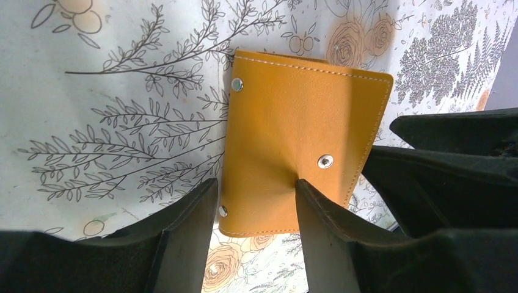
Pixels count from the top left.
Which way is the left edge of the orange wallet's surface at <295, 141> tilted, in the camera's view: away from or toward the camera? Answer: Toward.
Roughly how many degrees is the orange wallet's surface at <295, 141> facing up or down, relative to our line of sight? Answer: Down by 25 deg.
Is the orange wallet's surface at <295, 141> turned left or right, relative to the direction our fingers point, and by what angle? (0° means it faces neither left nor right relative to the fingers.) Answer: Right by 10 deg.
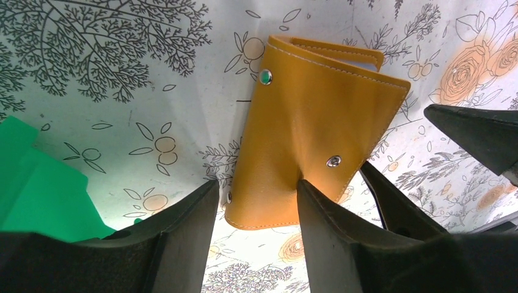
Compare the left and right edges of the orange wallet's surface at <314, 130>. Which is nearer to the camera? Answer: Left.
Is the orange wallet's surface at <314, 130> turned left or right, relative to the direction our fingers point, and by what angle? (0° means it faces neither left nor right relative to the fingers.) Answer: Right by 16 deg.
